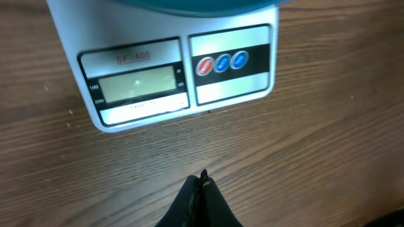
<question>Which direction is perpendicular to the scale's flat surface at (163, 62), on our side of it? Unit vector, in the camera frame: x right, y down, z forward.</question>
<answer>[0.29, 0.40, -0.87]</answer>
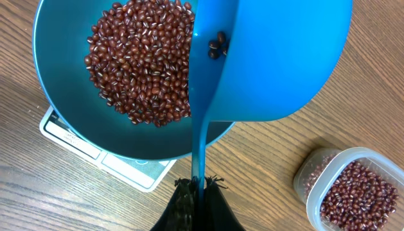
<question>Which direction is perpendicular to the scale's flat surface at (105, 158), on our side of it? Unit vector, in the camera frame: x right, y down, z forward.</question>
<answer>[0.09, 0.23, -0.97]</answer>
